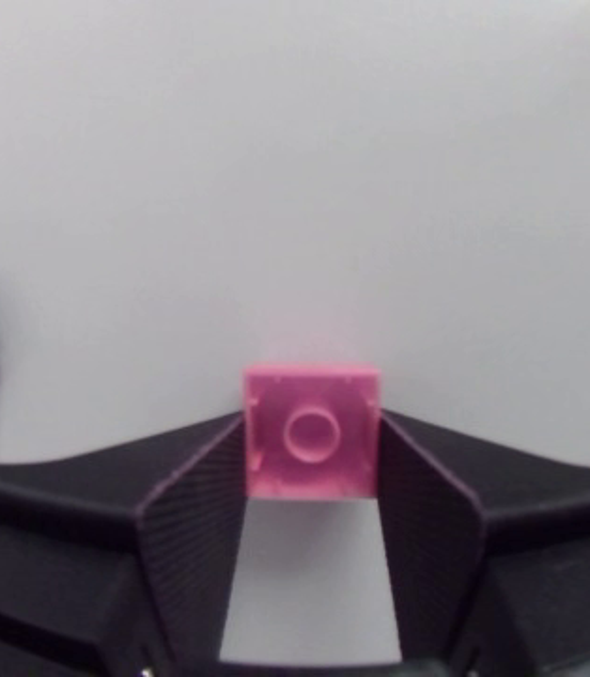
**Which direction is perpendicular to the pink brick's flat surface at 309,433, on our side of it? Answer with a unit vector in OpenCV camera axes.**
x=-0.03, y=0.01, z=-1.00

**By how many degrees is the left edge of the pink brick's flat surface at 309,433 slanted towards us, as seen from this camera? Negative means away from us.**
0

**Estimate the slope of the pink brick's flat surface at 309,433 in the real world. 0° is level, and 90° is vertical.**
2°

